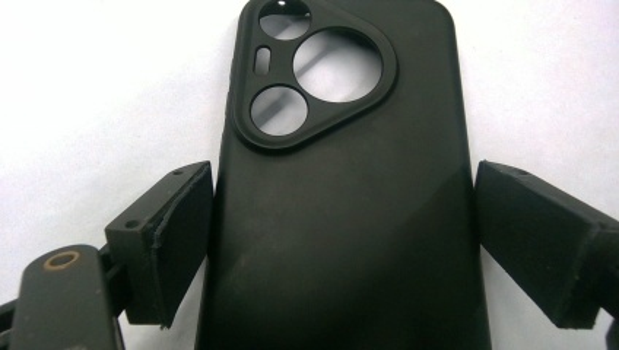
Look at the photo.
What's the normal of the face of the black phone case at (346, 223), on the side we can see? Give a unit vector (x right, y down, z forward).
[-0.02, -0.25, -0.97]
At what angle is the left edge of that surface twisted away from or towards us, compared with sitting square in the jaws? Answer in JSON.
{"direction": "away", "degrees": 1}
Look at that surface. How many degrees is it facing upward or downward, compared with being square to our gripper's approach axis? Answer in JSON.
{"direction": "up", "degrees": 32}
